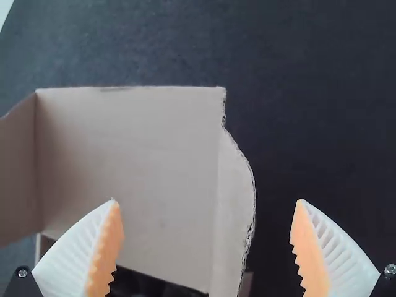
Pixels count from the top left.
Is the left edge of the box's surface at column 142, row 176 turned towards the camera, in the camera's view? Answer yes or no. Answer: No.
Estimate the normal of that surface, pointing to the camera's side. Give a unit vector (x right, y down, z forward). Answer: (-0.40, 0.06, -0.91)
